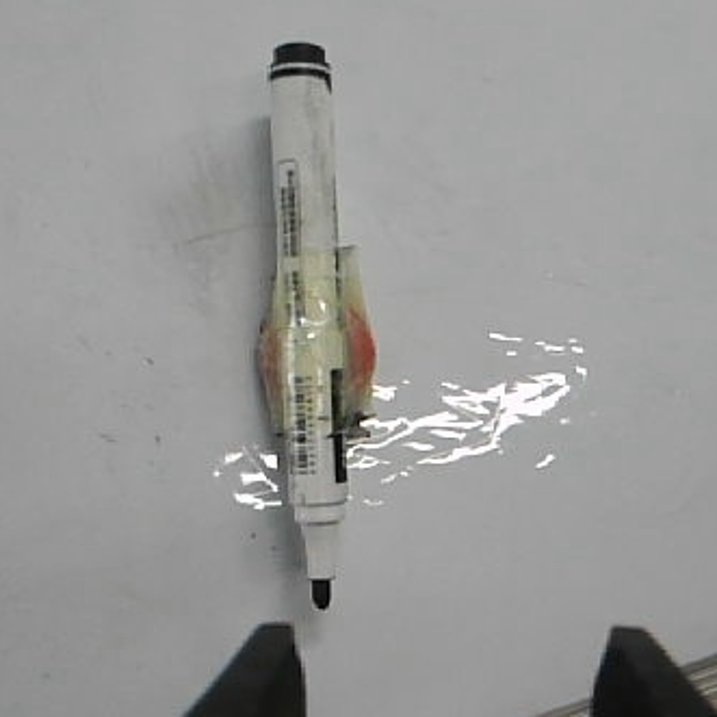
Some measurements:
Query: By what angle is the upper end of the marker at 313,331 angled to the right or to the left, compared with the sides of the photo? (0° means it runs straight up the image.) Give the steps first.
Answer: Ends: upper 303,44; lower 322,607
Result: 2 deg left
